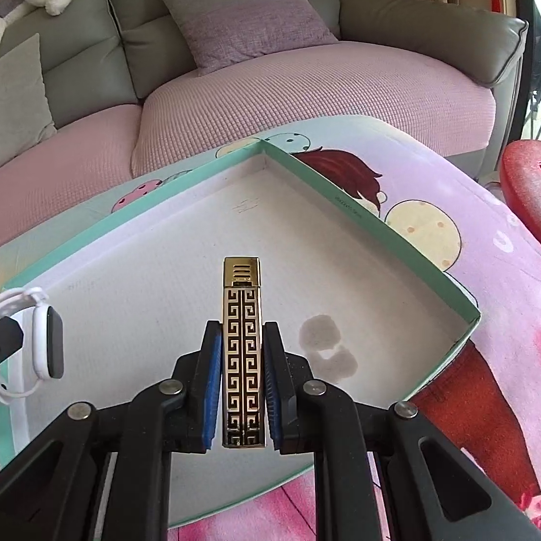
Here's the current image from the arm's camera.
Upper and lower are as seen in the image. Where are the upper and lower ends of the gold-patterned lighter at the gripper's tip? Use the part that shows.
[241, 257] and [244, 447]

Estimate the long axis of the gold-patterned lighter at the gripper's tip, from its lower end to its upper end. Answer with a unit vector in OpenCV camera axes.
x=-0.07, y=-0.84, z=0.53

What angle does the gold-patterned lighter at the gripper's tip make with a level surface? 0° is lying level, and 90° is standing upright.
6 degrees

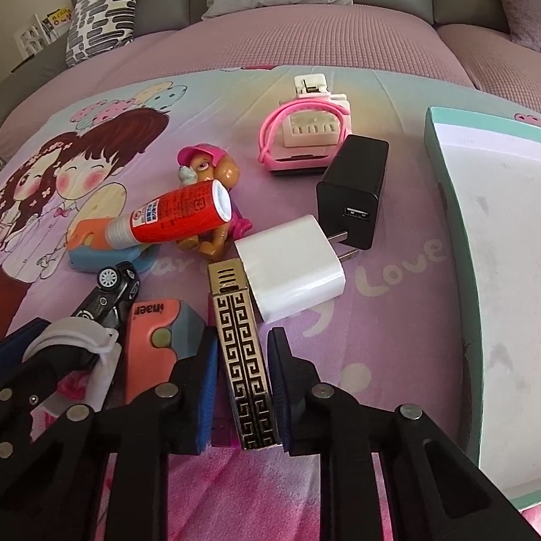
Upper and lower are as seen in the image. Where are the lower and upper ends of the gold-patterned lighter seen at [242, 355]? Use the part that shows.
[261, 448] and [223, 260]

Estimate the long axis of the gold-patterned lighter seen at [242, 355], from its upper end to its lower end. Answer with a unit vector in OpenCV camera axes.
x=0.23, y=0.87, z=-0.43

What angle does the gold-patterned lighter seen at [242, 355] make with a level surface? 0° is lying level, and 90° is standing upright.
5 degrees

